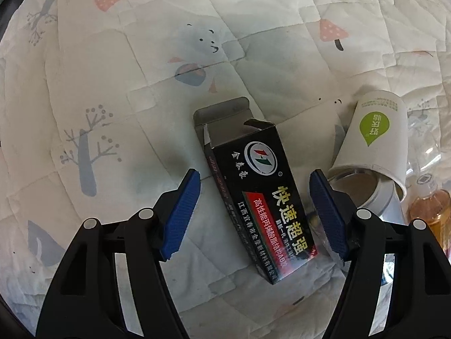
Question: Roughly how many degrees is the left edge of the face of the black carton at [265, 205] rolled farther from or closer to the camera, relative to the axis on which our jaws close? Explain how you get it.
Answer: Normal (right, down, forward): [0.21, 0.02, -0.98]
Line between the fingertips: [0.99, 0.02, -0.13]
Result: 20 degrees closer to the camera

